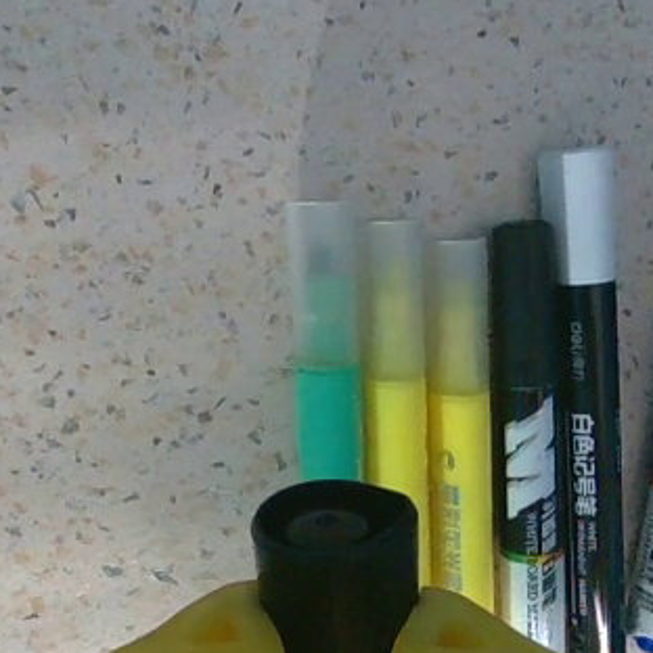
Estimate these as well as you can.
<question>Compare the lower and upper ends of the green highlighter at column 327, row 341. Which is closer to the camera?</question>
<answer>upper</answer>
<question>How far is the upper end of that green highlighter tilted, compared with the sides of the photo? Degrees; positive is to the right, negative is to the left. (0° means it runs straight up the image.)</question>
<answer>-3</answer>
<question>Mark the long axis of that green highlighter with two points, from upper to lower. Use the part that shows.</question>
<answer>column 321, row 202 and column 334, row 481</answer>
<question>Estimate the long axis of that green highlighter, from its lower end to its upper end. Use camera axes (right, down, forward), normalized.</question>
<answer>(-0.04, -0.99, -0.13)</answer>
